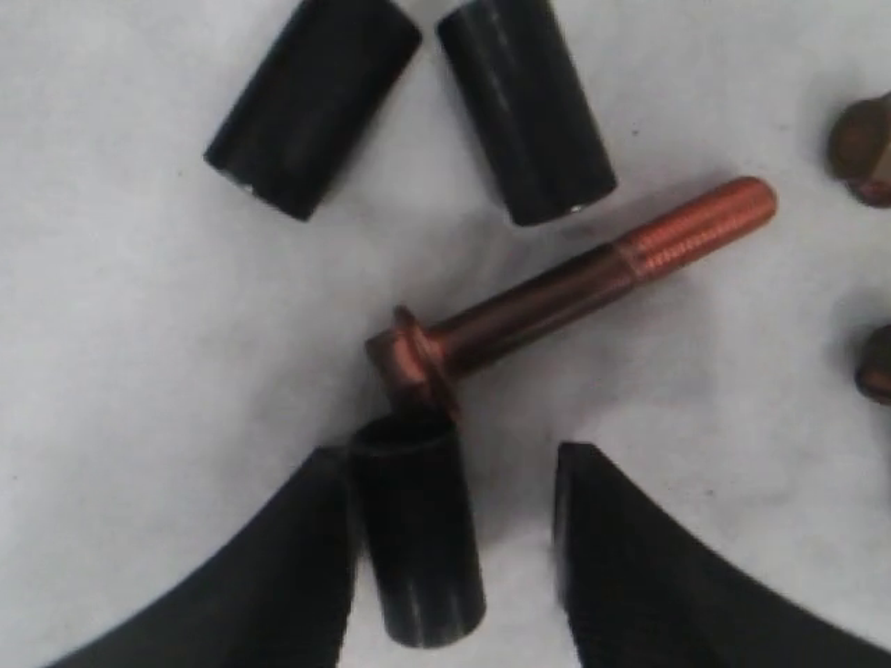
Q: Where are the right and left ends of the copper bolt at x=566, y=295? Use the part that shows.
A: x=774, y=193 and x=383, y=385
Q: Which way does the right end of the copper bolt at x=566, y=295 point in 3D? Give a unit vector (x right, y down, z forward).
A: [0.89, -0.44, 0.13]
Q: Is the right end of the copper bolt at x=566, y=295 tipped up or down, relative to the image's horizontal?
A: up
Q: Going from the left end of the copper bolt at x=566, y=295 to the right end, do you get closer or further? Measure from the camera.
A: further
